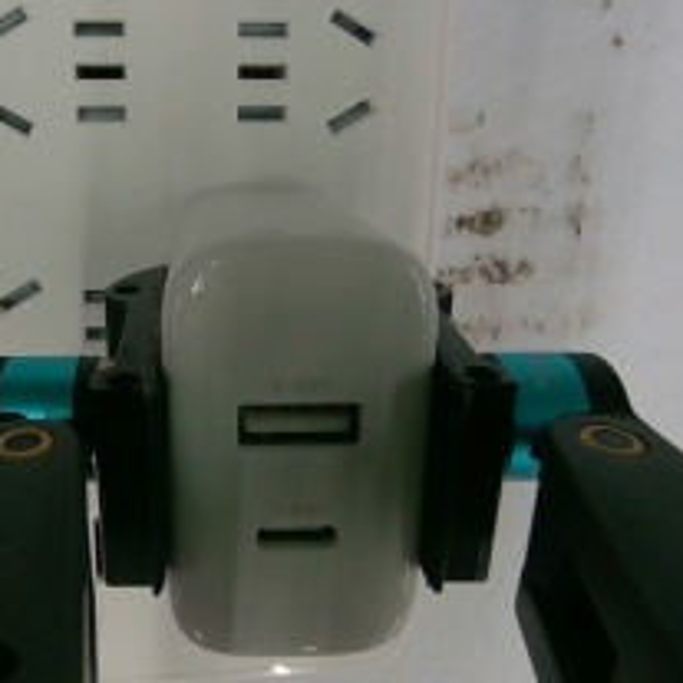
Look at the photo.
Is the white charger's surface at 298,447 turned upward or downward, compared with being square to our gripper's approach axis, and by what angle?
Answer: 6 deg up
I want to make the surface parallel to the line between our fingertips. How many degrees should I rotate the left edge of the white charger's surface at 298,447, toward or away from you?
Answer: turn it 1 deg away from me
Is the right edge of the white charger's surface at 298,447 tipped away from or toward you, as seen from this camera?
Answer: away
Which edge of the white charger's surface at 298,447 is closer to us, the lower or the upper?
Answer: upper
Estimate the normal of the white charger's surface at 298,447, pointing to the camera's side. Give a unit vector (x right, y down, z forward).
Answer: x=0.21, y=0.28, z=-0.94
